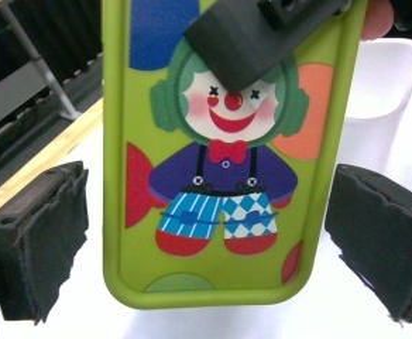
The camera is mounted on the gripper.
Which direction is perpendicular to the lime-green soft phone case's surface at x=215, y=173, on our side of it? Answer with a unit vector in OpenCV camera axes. [0.20, 0.27, -0.94]
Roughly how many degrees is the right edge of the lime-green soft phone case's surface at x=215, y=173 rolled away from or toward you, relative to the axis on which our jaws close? Away from me by 7 degrees
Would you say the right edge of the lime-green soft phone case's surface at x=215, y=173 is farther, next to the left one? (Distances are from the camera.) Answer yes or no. Yes
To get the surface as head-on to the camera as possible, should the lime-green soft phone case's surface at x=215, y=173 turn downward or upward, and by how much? Turn it upward by 17 degrees
